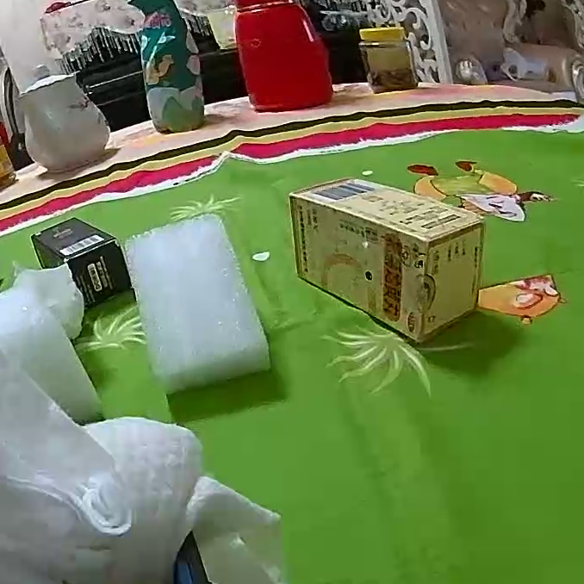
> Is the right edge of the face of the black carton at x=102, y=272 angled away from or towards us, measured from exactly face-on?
Away.
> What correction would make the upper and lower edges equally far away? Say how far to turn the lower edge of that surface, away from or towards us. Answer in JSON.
{"turn": "towards", "degrees": 12}
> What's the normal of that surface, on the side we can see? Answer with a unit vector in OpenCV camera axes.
x=0.65, y=0.25, z=-0.72
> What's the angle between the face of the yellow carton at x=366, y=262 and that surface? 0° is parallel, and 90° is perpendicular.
87 degrees.
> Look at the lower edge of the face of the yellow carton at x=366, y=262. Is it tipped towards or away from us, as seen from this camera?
Away.
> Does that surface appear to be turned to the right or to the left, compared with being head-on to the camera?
Left.
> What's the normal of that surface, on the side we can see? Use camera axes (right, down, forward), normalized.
x=-0.79, y=0.30, z=-0.54
